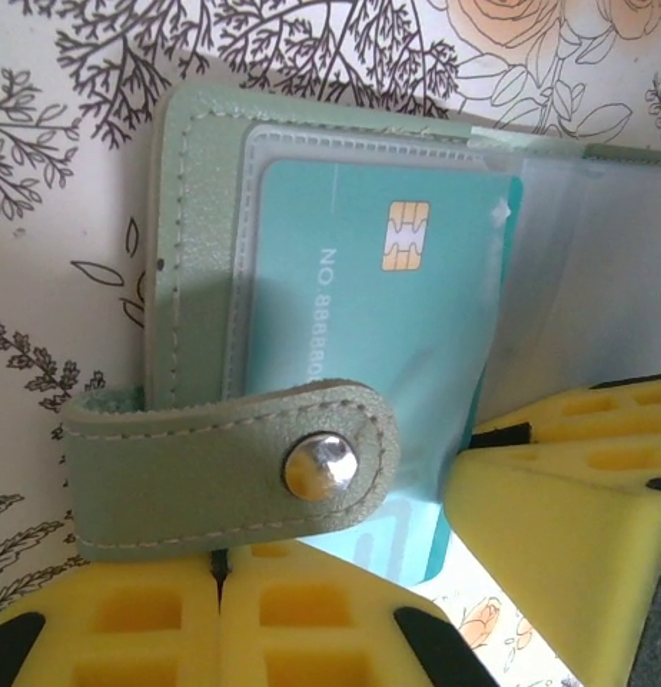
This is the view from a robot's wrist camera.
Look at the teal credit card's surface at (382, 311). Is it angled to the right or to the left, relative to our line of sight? Right
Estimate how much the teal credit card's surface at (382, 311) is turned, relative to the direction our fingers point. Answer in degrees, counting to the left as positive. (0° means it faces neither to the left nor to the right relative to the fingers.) -25
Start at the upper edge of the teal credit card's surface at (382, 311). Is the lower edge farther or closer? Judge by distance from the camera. Farther
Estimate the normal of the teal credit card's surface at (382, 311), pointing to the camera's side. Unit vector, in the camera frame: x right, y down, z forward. x=0.59, y=0.28, z=-0.76
